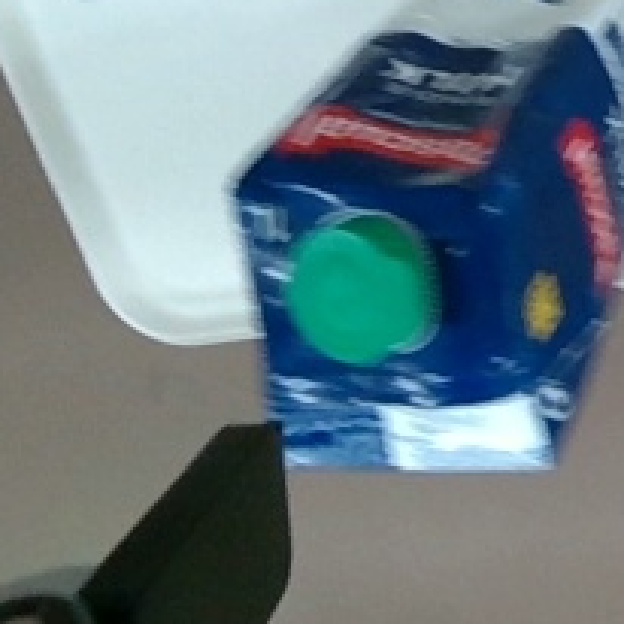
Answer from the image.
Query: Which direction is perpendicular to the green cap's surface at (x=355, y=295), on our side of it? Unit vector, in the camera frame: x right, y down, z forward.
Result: (-0.45, 0.32, -0.83)
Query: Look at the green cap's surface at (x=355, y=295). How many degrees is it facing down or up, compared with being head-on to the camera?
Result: down by 20 degrees
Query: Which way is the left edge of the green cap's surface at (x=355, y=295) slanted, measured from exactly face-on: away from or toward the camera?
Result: away
